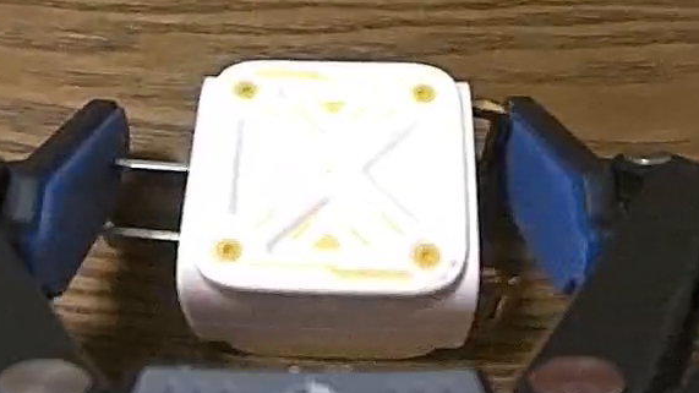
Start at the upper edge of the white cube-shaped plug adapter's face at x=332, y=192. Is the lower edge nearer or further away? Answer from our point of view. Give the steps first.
Normal (right, down, forward): x=0.01, y=-0.50, z=-0.86
Result: Nearer
